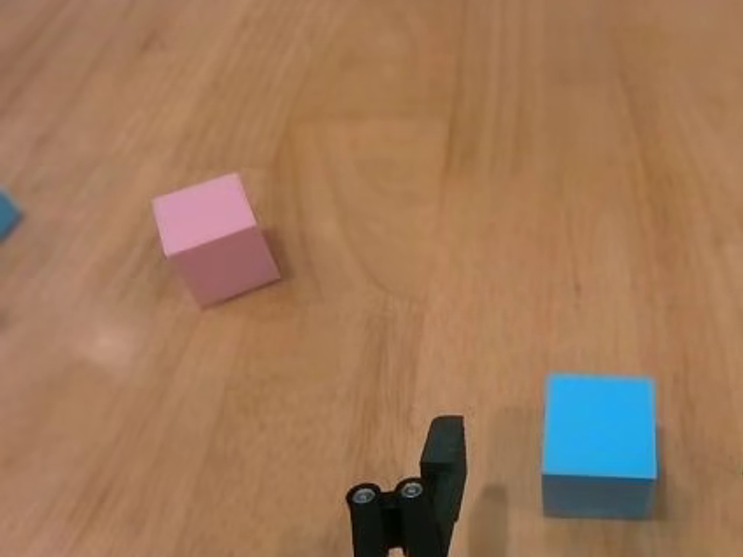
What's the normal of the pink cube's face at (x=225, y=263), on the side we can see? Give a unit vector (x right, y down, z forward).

(0.31, 0.68, -0.67)

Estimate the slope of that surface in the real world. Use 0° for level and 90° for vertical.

89 deg

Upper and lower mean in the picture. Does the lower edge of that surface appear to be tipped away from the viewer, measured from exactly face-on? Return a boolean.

true

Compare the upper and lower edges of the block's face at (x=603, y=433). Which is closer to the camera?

lower

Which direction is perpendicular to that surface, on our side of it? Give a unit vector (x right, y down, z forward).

(-0.19, -0.62, -0.76)

